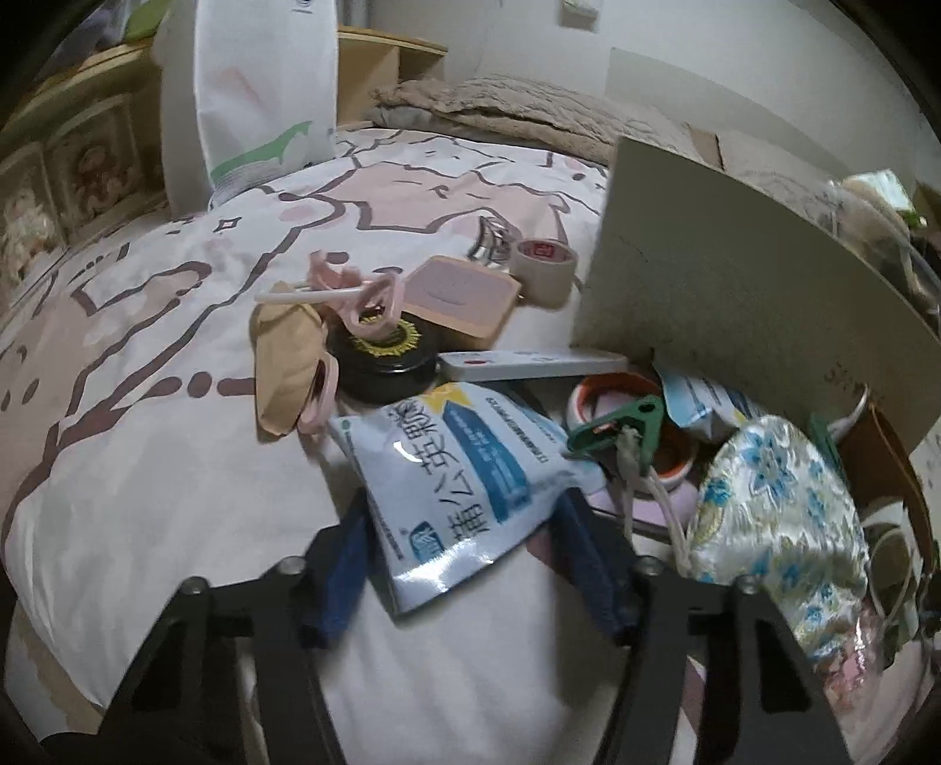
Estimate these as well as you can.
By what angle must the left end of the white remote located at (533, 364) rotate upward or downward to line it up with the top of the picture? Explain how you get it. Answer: Ends: left (439, 369); right (627, 361)
Result: Turn it 3° up.
